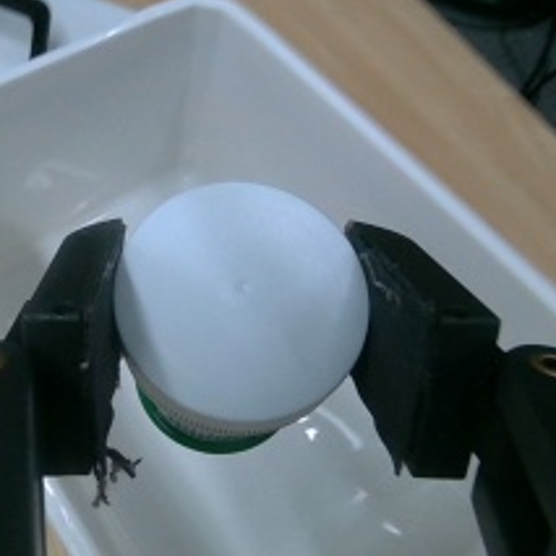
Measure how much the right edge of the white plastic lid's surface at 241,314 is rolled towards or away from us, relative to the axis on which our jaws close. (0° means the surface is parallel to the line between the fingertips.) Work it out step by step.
Normal (right, down, forward): x=0.15, y=-0.39, z=-0.91
Line between the fingertips: x=0.98, y=0.00, z=0.18
Result: Towards us by 1 deg.
